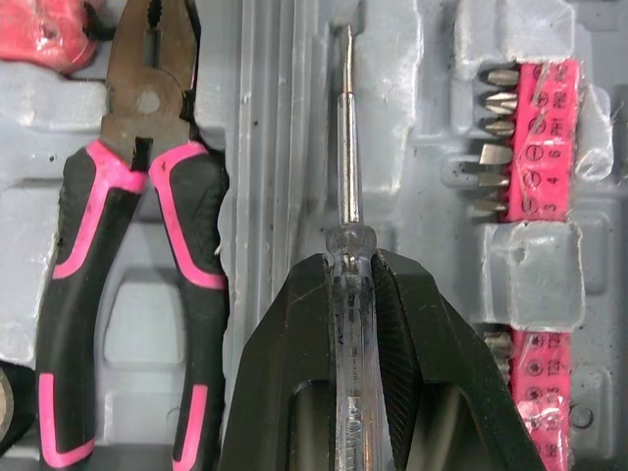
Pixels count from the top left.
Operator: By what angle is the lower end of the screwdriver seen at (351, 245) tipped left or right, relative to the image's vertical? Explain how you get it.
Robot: Ends: lower (359, 470); upper (343, 26)
Result: right by 2°
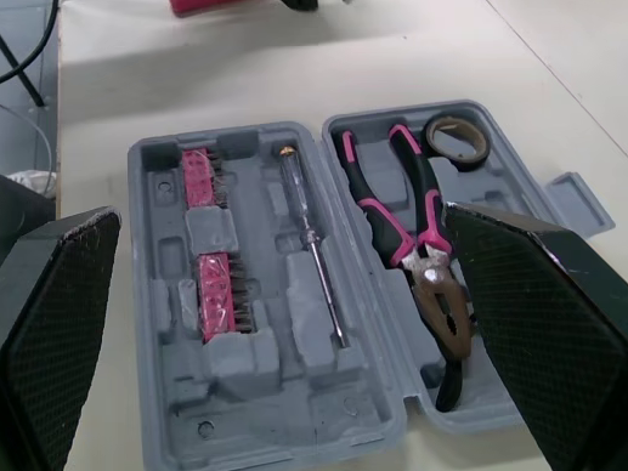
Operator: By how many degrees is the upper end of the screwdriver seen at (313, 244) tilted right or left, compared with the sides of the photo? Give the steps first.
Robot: Ends: upper (284, 146); lower (344, 347)
Result: left by 16°
